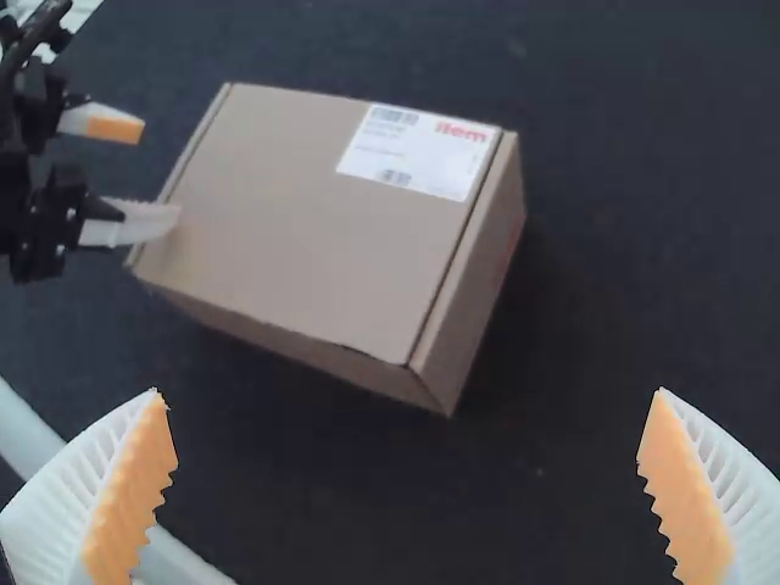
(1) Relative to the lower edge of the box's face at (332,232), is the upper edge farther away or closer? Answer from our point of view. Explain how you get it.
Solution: Normal (right, down, forward): x=-0.24, y=-0.38, z=-0.89
Result: farther away
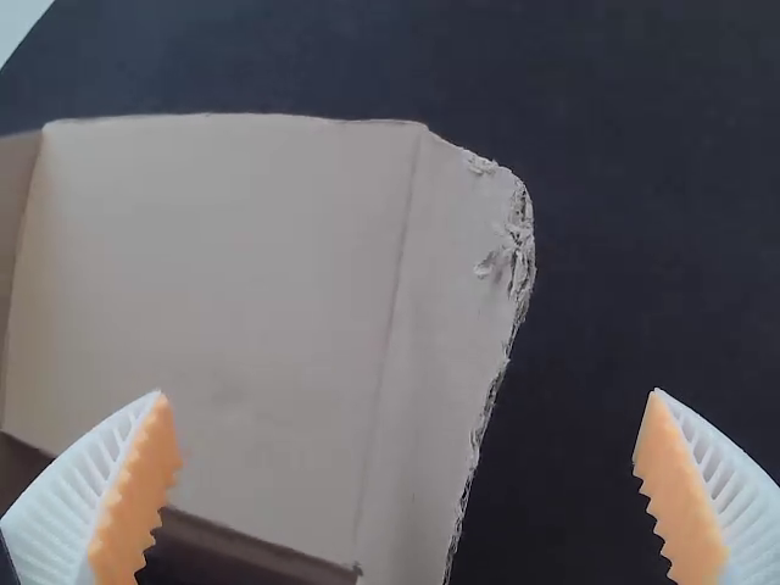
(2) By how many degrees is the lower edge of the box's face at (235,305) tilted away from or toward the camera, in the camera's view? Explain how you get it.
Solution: Normal (right, down, forward): x=-0.29, y=-0.12, z=-0.95
Result: 7 deg toward the camera
